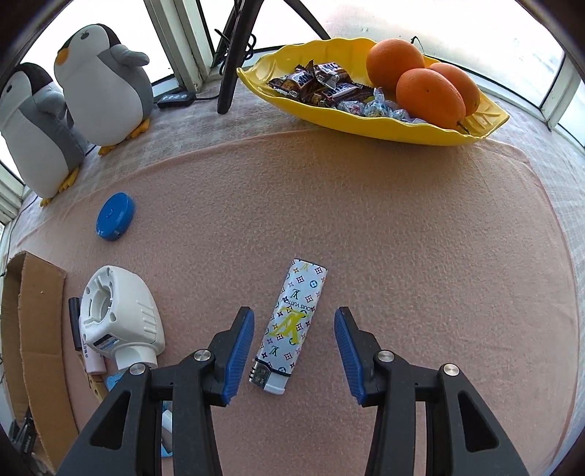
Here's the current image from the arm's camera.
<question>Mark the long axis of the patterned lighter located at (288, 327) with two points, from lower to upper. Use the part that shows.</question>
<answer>(264, 390) and (310, 262)</answer>
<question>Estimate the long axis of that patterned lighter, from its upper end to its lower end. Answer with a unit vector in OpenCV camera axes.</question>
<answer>[-0.33, 0.87, -0.35]</answer>
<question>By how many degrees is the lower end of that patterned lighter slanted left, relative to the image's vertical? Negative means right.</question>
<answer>20</answer>
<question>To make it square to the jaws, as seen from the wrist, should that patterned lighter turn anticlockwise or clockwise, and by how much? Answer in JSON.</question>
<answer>{"turn": "anticlockwise", "degrees": 23}</answer>
